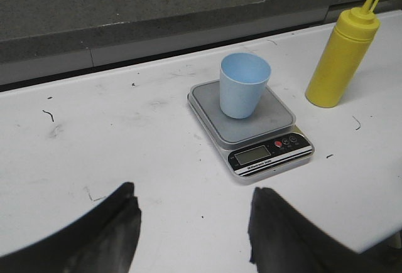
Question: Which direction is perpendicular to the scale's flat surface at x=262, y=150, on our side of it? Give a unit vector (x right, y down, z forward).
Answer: x=0.13, y=-0.59, z=-0.80

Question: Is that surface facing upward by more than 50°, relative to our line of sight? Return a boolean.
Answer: false

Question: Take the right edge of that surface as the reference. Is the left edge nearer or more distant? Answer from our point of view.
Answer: nearer

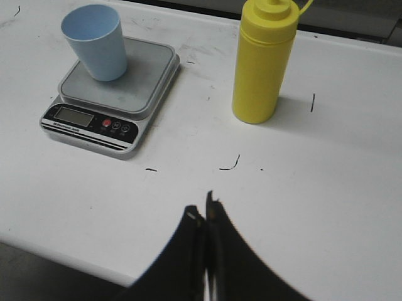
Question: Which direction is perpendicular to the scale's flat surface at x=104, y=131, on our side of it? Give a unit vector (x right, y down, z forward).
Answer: x=-0.06, y=-0.43, z=-0.90

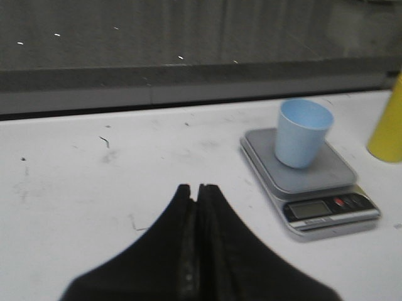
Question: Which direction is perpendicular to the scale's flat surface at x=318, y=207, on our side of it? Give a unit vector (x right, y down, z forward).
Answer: x=0.14, y=-0.69, z=-0.71

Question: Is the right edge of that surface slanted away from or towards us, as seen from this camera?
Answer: away from us

